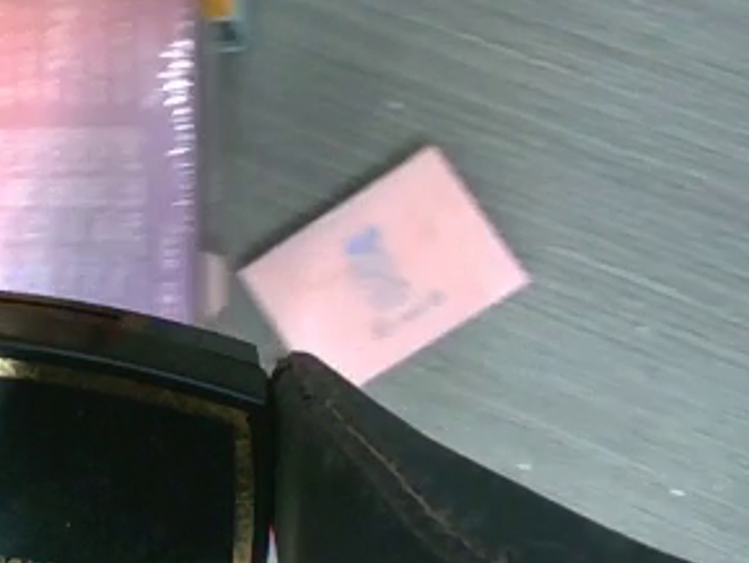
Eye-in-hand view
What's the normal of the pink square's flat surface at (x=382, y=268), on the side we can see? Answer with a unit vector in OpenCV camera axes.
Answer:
[0.07, 0.08, -0.99]
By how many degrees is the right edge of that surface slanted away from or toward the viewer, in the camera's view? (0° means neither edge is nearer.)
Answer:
away by 5°
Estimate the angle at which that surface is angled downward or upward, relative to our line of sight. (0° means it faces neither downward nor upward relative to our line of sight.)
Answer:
down by 4°
